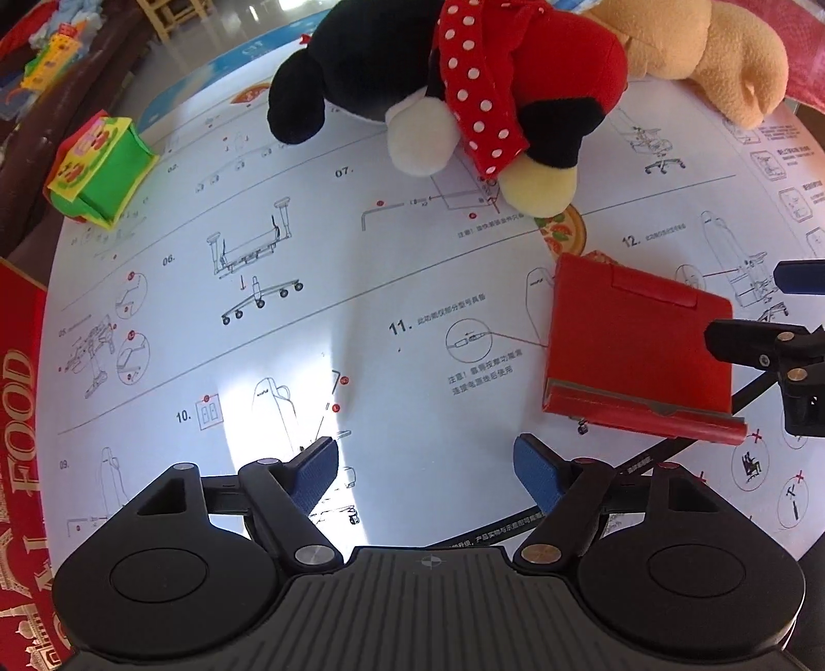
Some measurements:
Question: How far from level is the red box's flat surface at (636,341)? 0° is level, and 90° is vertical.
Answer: 3°.

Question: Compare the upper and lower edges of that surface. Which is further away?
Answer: Upper.

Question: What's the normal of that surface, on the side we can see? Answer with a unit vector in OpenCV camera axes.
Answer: [-0.11, -0.35, -0.93]

